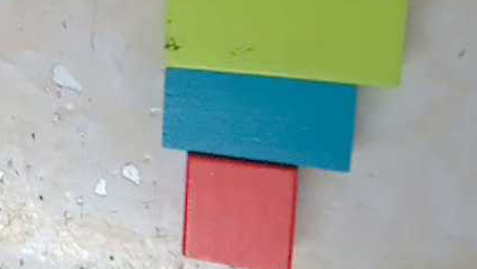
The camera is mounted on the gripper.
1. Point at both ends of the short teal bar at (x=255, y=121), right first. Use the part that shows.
(x=356, y=131) and (x=163, y=112)
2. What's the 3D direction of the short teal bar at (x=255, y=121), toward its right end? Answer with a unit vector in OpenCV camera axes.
(1.00, 0.08, 0.00)
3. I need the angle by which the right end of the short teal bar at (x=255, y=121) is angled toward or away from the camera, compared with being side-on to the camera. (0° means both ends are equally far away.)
away by 1 degree
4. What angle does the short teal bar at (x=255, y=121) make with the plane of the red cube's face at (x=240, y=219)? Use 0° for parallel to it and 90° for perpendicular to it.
0 degrees
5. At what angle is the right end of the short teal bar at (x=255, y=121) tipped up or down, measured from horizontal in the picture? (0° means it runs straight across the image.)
down by 6 degrees
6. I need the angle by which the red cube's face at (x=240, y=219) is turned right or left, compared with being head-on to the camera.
left by 1 degree
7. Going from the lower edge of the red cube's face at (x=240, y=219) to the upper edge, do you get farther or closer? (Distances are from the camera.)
closer
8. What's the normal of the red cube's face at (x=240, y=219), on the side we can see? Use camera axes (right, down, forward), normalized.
(-0.01, 0.28, -0.96)
